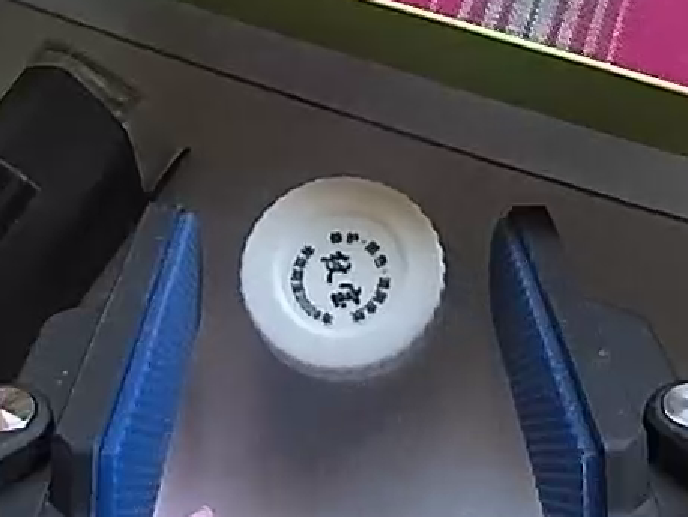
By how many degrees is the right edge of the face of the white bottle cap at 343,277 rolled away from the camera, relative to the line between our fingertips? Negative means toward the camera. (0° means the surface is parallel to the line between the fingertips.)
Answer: -6
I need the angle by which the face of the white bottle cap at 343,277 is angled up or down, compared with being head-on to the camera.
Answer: 14 deg up.
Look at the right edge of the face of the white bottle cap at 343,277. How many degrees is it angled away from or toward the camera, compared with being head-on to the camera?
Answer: 6 deg toward.
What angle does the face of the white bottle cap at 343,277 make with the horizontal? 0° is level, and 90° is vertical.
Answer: 2 deg.
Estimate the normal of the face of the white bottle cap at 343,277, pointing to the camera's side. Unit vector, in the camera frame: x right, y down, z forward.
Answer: x=-0.10, y=-0.27, z=-0.96
